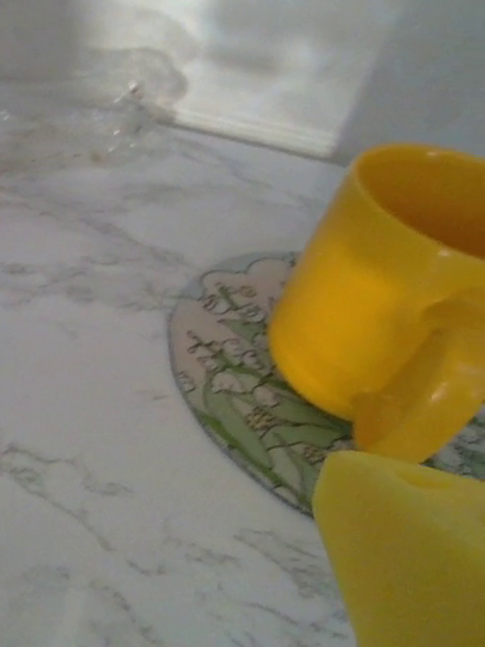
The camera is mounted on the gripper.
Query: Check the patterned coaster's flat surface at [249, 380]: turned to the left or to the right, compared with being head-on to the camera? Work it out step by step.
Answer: Normal (right, down, forward): x=0.31, y=-0.71, z=-0.64
Result: to the right
